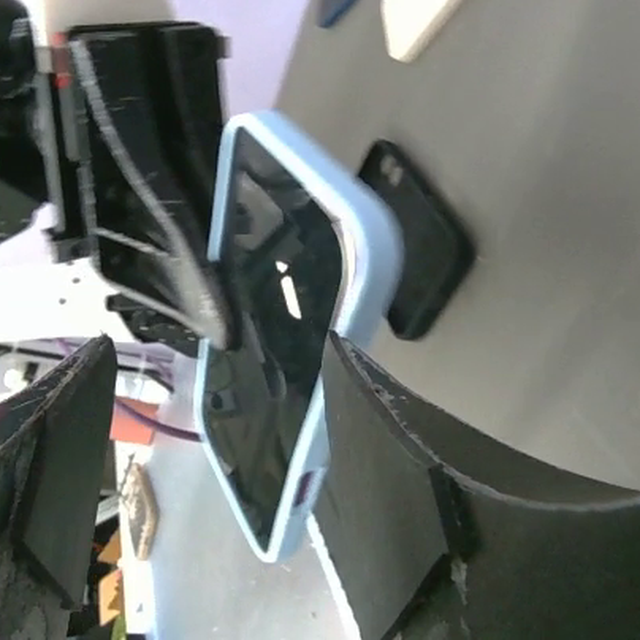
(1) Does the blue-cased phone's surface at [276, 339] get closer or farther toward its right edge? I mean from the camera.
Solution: Closer.
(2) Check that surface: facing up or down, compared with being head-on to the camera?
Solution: Down.
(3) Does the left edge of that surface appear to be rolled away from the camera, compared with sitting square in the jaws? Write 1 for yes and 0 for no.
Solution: 1
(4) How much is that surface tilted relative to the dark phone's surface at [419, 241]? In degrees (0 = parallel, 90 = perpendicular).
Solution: 21°.
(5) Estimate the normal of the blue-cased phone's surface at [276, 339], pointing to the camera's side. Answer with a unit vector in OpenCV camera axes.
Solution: [-0.84, 0.18, -0.52]
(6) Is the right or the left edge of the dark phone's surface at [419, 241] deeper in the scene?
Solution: The left edge.
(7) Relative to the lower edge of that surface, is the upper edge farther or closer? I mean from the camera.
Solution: Farther.
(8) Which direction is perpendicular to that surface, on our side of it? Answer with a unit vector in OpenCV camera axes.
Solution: [-0.91, -0.14, -0.39]
